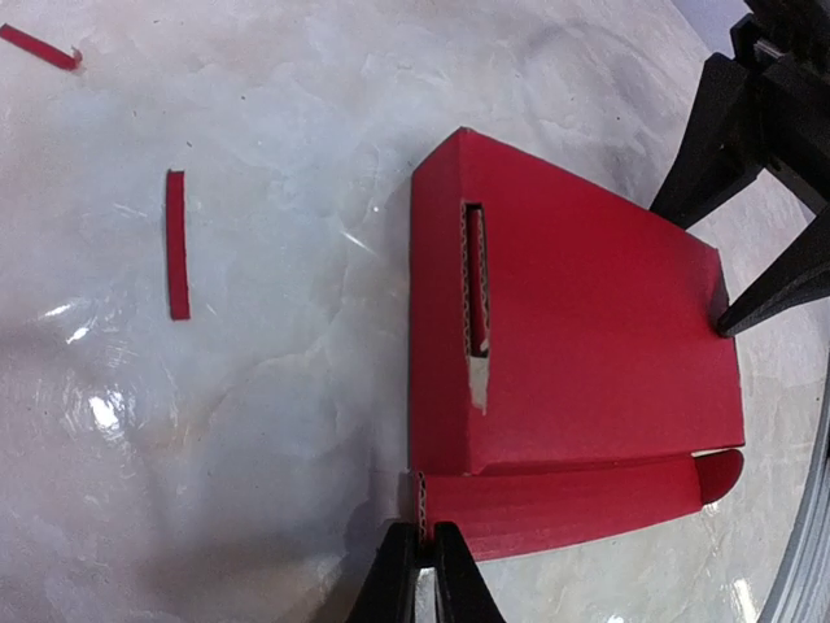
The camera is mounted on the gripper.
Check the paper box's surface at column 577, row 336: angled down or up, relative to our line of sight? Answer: Up
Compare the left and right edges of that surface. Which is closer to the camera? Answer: Left
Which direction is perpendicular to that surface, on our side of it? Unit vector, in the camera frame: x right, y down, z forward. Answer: x=0.42, y=-0.25, z=-0.87
